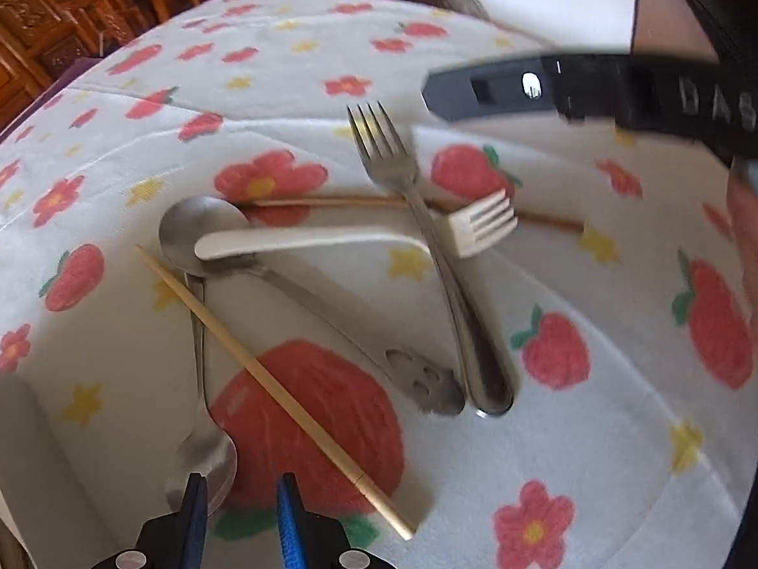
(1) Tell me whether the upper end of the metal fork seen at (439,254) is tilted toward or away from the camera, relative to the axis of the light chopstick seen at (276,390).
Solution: away from the camera
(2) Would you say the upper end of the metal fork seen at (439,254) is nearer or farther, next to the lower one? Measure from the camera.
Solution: farther
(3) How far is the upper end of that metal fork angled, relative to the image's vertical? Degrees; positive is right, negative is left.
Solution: -25
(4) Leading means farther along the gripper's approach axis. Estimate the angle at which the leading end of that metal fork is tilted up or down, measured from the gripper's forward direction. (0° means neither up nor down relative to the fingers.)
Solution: up by 53 deg
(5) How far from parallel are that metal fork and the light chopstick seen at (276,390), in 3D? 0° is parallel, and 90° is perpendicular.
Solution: 33 deg
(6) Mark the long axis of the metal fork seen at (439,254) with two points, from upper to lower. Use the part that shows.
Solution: (355,105) and (497,416)
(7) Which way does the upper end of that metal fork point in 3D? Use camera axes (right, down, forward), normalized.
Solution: [-0.26, -0.80, 0.54]
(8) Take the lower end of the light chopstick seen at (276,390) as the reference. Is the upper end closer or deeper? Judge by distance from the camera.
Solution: deeper
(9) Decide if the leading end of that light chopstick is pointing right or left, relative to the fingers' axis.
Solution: left
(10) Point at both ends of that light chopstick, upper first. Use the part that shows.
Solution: (137,247) and (412,536)
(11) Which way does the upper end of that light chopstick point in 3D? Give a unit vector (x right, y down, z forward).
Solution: [-0.74, -0.55, 0.39]
